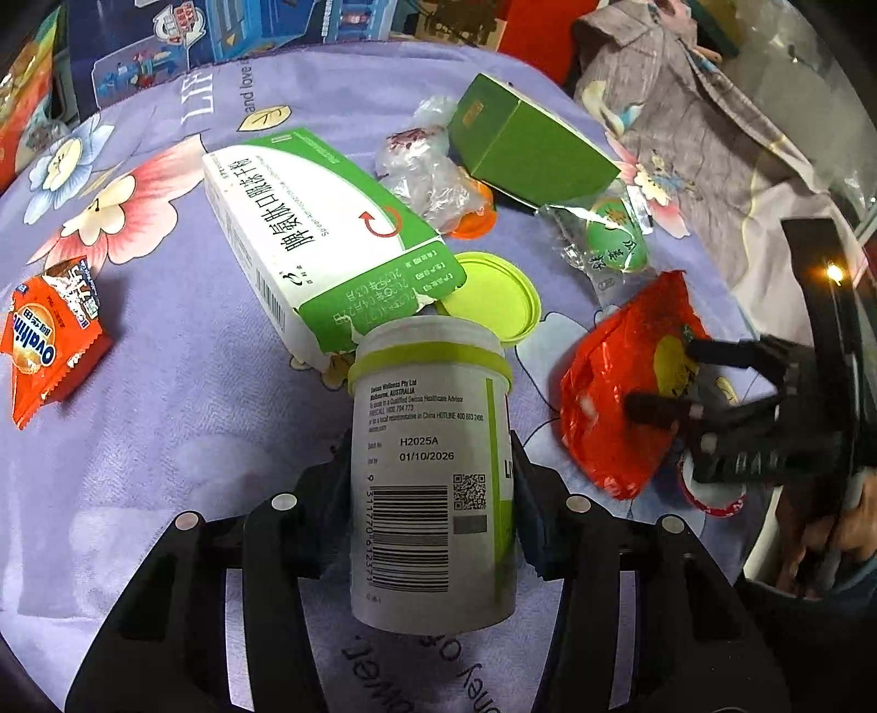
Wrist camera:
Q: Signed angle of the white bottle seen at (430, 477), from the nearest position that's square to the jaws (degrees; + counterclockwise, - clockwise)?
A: 1
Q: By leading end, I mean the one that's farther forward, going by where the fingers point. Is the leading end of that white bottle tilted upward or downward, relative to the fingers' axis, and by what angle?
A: up by 51 degrees
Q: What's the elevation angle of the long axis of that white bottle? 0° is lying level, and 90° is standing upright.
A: 5 degrees
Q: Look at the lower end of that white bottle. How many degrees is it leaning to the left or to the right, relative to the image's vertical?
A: right by 1 degree
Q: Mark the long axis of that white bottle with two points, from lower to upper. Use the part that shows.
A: (433, 637) and (428, 314)
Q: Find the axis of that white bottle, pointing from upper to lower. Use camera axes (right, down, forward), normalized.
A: x=0.03, y=0.92, z=-0.40
